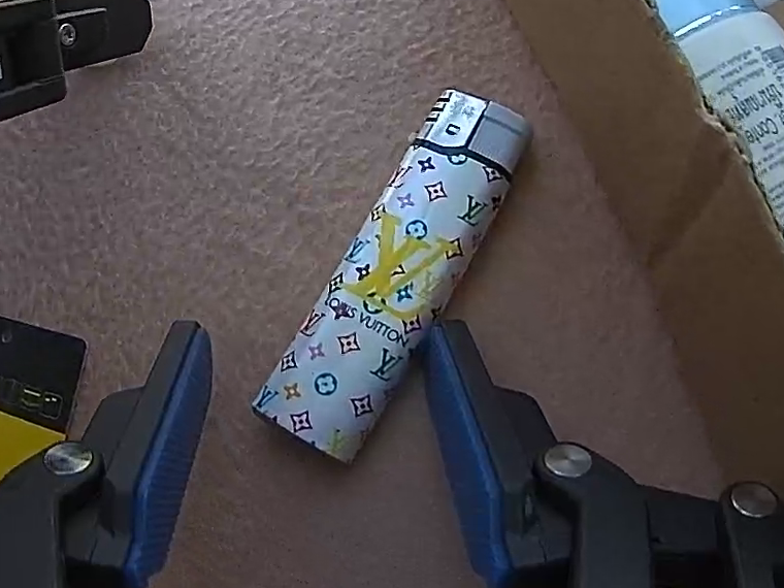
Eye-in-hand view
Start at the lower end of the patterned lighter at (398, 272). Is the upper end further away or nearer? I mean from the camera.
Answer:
Further away.
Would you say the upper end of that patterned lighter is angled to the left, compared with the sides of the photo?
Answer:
No.
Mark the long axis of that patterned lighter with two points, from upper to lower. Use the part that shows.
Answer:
(491, 99) and (298, 441)
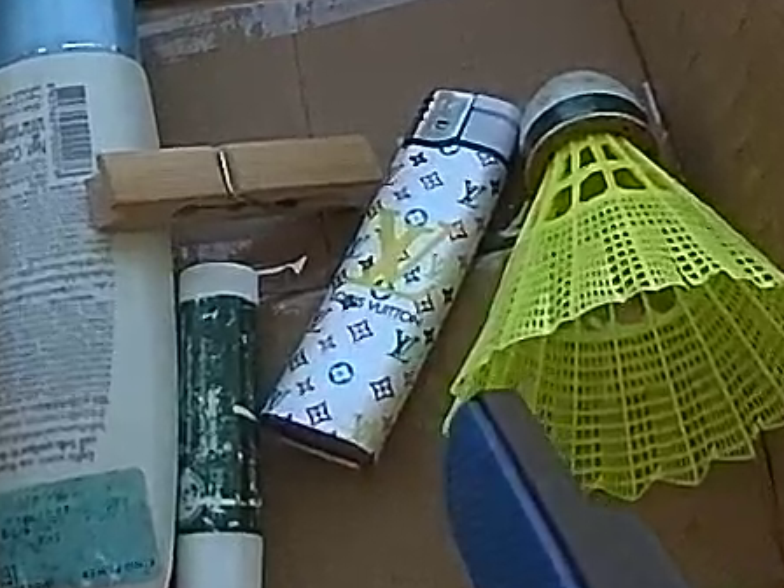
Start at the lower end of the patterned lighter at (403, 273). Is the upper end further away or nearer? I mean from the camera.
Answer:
Further away.
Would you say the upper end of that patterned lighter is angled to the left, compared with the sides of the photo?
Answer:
No.
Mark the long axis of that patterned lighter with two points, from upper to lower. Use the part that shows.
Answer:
(489, 91) and (311, 452)
